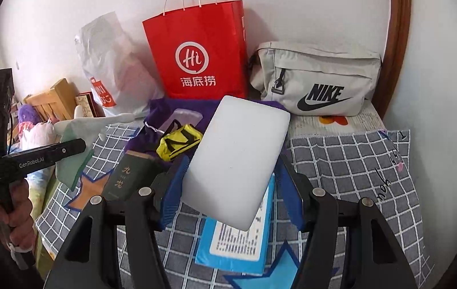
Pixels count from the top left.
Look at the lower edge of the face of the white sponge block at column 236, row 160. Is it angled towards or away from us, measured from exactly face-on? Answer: Towards
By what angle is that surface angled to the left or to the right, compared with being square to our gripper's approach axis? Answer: 9° left
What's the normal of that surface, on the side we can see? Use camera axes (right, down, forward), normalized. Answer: [-0.13, -0.27, -0.95]
